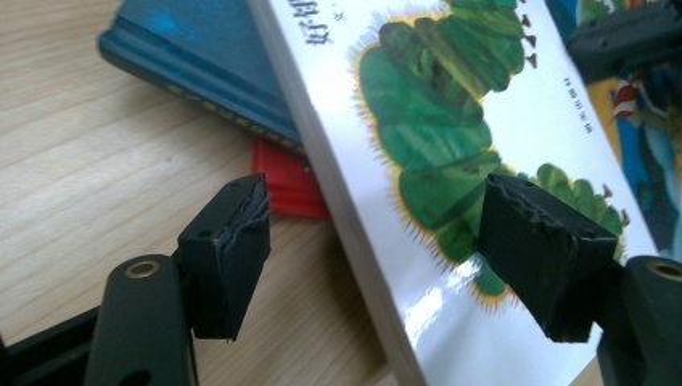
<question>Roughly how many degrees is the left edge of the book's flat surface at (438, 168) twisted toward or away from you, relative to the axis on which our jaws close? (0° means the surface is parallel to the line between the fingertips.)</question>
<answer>toward me by 24 degrees</answer>
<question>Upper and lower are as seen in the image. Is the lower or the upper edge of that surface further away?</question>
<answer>the upper edge</answer>
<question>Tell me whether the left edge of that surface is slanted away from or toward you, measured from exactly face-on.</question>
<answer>toward me</answer>
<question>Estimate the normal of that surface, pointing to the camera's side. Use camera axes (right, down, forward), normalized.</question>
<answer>x=0.41, y=-0.19, z=-0.89</answer>
